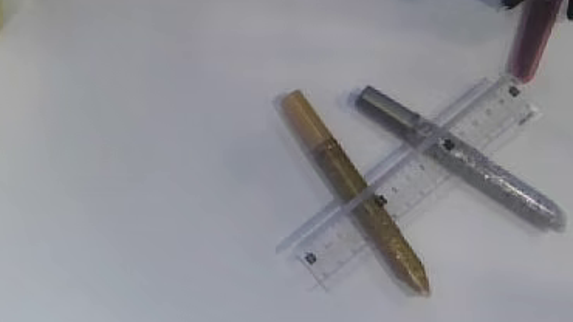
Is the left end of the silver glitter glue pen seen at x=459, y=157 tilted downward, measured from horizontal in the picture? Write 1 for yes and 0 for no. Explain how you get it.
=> Ends: left x=361, y=92; right x=564, y=228
Result: 0
